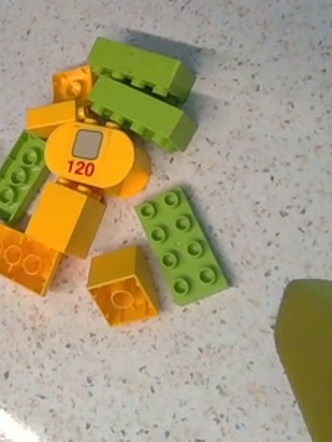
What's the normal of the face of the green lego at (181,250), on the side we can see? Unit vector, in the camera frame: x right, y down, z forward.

[-0.30, -0.18, -0.94]

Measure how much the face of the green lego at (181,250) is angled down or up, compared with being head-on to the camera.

up by 8 degrees

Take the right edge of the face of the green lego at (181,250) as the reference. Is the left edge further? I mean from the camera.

yes

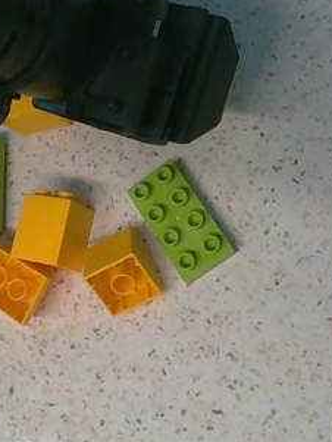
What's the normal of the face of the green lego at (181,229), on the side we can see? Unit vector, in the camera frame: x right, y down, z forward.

[-0.29, -0.22, -0.93]

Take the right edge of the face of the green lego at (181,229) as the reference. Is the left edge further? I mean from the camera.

yes

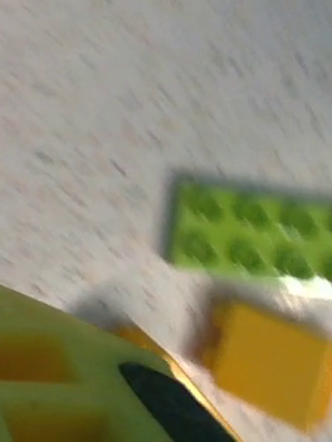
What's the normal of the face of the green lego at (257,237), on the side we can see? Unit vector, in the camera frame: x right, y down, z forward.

[0.35, 0.10, -0.93]

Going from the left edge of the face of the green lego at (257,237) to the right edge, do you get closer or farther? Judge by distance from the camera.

farther

